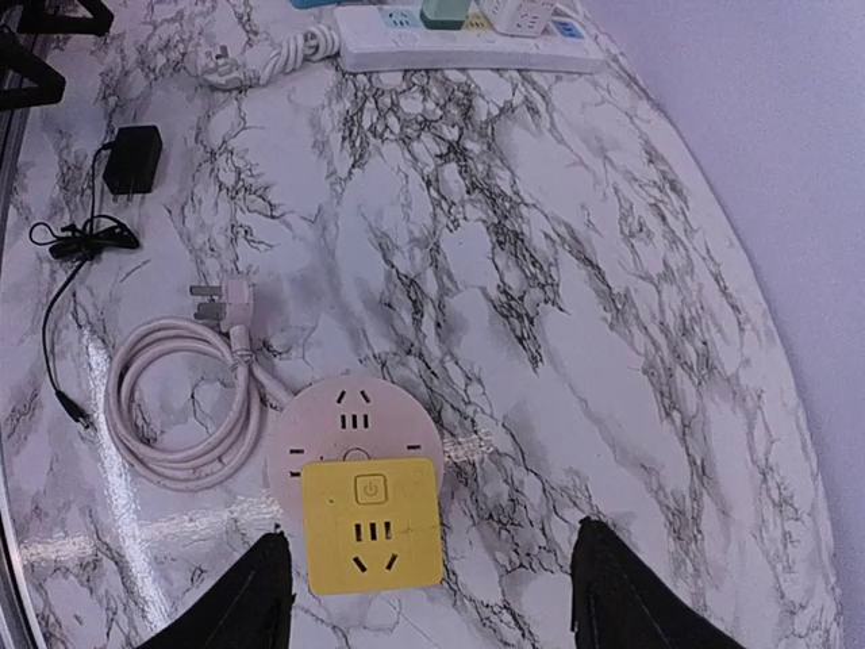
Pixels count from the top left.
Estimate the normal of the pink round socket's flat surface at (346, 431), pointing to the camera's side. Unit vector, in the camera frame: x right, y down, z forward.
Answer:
(0.24, -0.35, -0.91)
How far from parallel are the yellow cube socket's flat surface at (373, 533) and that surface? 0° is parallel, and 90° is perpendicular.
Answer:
2°
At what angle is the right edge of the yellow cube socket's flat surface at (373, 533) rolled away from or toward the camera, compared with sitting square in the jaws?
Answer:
12° away from the camera
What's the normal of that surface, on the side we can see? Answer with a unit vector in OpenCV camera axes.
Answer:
(0.23, -0.32, -0.92)
